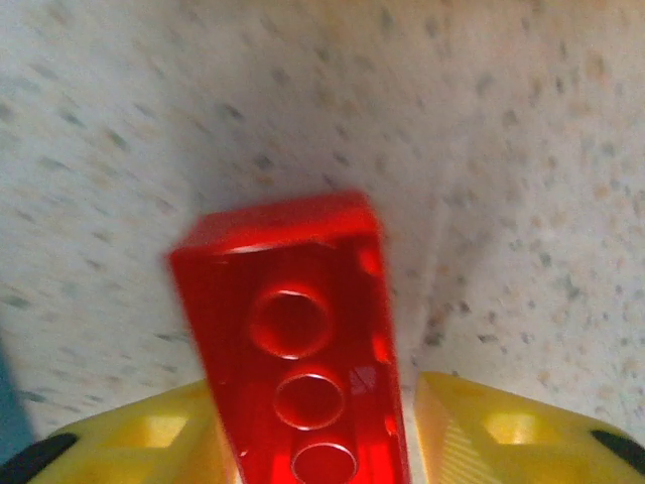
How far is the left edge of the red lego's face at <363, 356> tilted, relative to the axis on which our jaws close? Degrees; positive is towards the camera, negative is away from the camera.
2
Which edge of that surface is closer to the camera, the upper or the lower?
The upper edge
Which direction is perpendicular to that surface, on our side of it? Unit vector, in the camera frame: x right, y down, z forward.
x=0.03, y=0.33, z=-0.94
